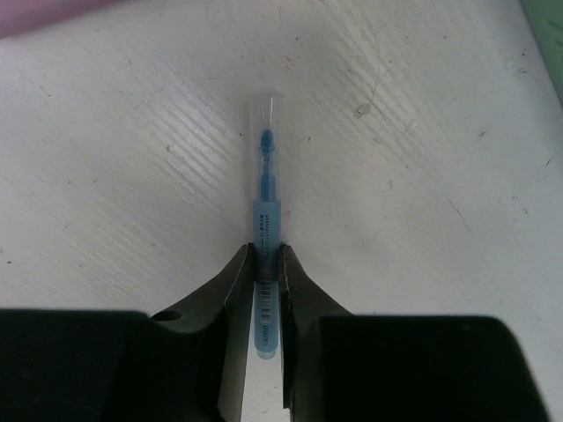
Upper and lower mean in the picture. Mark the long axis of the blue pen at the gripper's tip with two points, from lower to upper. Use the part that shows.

266,358 and 267,93

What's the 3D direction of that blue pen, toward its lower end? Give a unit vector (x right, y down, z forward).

(-0.02, 0.96, 0.30)

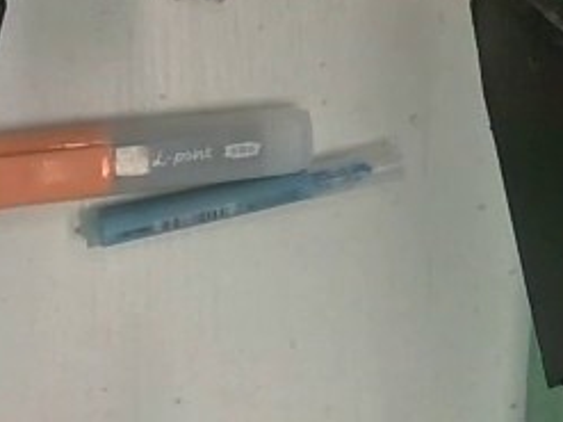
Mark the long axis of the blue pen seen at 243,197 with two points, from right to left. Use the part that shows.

402,160 and 79,235

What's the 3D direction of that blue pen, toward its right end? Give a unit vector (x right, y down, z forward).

(0.92, -0.21, 0.34)

